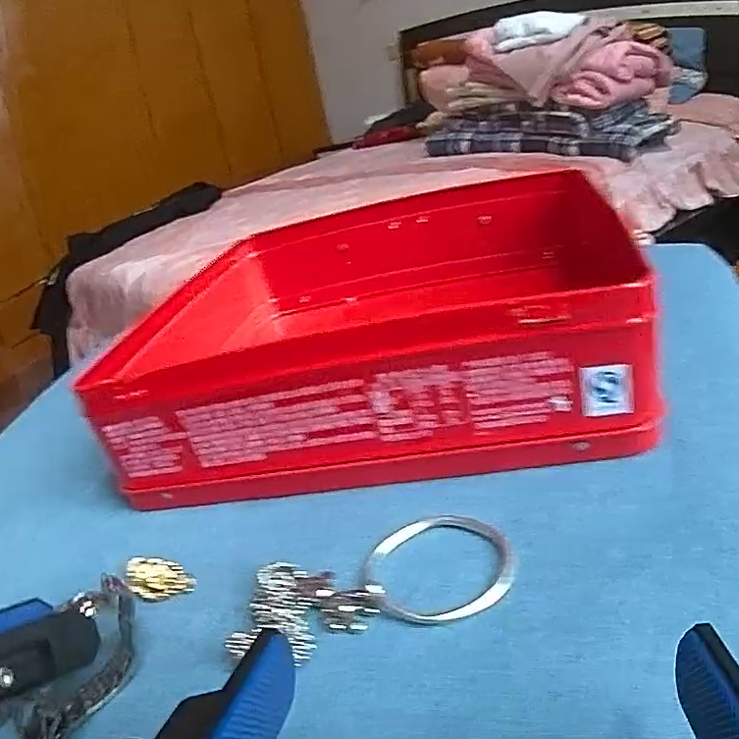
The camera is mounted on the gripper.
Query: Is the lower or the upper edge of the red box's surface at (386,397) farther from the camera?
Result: Lower
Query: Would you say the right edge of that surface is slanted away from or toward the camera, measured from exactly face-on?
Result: Toward
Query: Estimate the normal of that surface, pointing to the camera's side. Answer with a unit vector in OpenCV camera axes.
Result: [-0.19, 0.46, -0.87]
